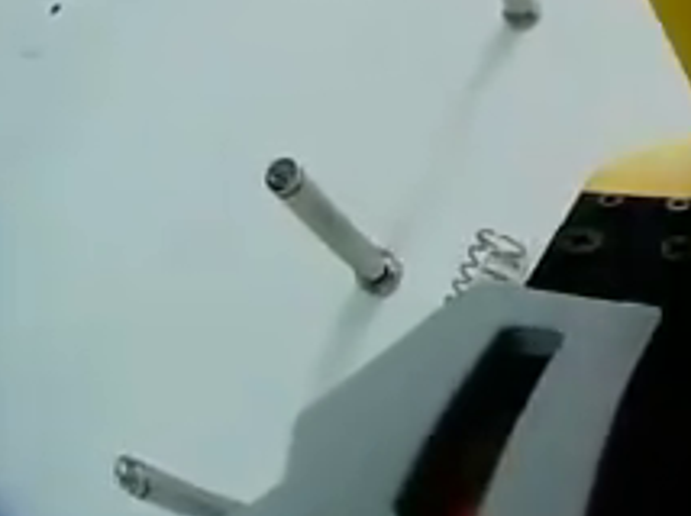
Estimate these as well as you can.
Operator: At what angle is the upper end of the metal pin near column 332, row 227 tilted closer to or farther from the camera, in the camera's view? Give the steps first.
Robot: Ends: upper column 272, row 162; lower column 395, row 287
Axis, lower to upper (right, down, forward): [-0.46, -0.43, -0.78]
Result: closer by 50 deg
